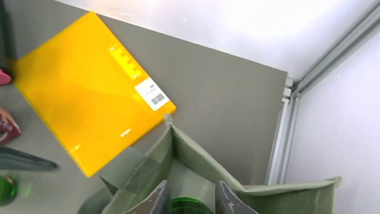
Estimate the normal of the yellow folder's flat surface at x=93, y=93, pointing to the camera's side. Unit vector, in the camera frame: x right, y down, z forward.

(0.00, -0.34, -0.94)

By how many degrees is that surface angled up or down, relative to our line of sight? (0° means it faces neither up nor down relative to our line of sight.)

24 degrees up

